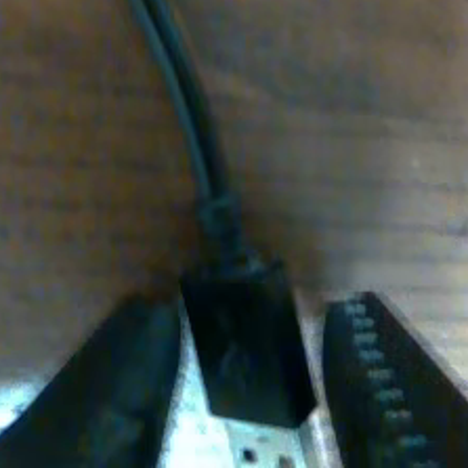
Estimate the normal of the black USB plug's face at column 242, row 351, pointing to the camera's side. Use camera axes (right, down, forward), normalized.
x=-0.30, y=0.42, z=-0.86
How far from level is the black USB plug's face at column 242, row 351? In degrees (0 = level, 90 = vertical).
31°
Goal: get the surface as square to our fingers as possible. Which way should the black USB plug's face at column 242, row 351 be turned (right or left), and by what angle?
turn it right by 16°
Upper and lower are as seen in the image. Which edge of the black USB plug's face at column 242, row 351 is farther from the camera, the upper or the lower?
lower
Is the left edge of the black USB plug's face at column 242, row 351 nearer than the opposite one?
no
